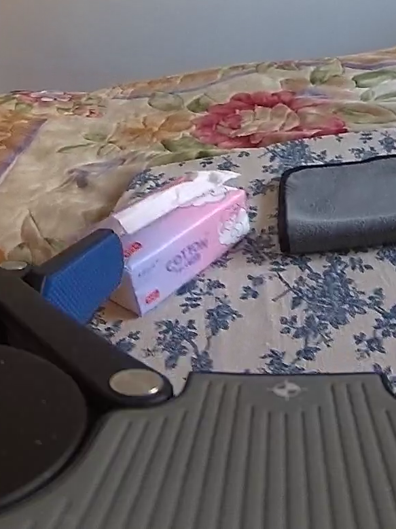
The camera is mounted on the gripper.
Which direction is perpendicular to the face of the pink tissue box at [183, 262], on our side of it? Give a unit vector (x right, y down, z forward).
x=0.70, y=0.28, z=-0.65
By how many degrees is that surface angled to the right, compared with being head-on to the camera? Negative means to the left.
45
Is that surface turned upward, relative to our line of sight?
Nope
